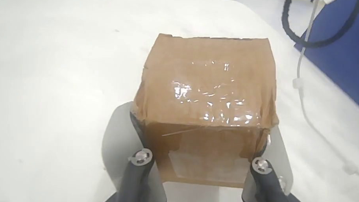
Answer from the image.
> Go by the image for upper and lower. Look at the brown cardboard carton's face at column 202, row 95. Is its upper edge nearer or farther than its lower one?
farther
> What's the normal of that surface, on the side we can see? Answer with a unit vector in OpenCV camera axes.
x=-0.11, y=-0.55, z=-0.83
